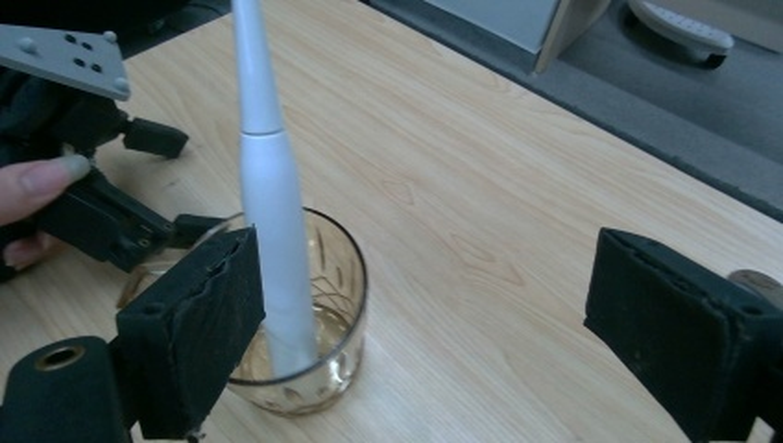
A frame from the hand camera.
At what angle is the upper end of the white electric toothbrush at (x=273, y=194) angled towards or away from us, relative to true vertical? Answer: 34 degrees away
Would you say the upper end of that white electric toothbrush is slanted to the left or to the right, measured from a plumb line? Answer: right
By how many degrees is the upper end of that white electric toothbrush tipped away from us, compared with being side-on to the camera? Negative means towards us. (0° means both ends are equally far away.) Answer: -20
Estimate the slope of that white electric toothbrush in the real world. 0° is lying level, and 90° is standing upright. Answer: 56 degrees
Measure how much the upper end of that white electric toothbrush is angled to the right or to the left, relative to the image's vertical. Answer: 9 degrees left
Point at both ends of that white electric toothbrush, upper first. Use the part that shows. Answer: (x=243, y=0) and (x=301, y=371)
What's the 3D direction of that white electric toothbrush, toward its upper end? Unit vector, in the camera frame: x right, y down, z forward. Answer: [-0.04, -0.93, -0.37]
